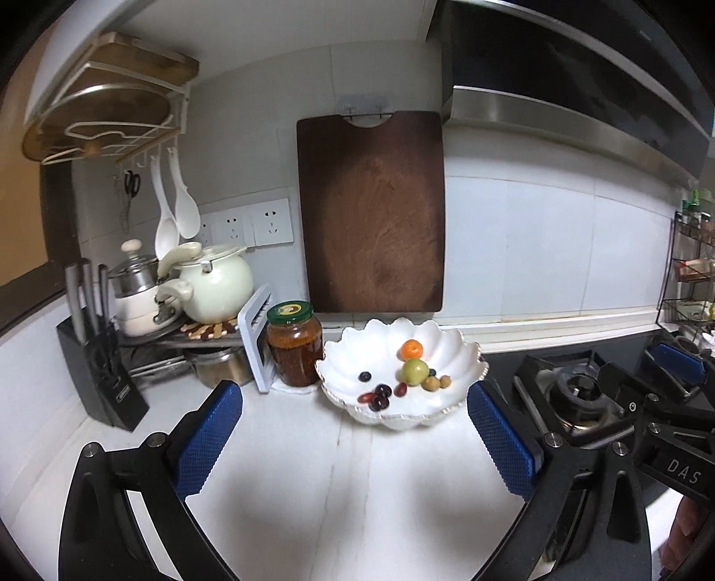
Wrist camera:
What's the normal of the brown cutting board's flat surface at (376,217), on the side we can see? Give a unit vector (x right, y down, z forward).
x=-0.10, y=0.34, z=-0.94
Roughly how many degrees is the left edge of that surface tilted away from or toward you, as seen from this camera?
Away by 2°
